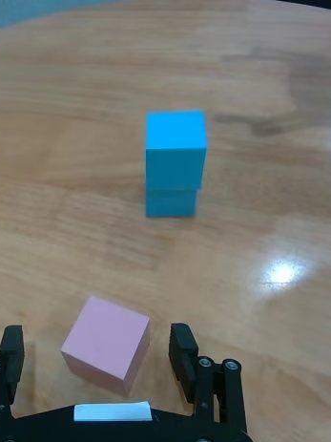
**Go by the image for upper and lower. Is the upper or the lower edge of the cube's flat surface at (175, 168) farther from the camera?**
Lower

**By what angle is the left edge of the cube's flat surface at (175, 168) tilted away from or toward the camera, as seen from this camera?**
2 deg toward

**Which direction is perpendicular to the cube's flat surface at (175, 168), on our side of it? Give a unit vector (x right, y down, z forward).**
[0.00, 0.82, -0.58]

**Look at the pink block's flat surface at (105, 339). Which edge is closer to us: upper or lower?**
Lower

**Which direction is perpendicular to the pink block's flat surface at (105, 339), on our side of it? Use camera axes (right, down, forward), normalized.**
[0.04, -0.62, -0.78]

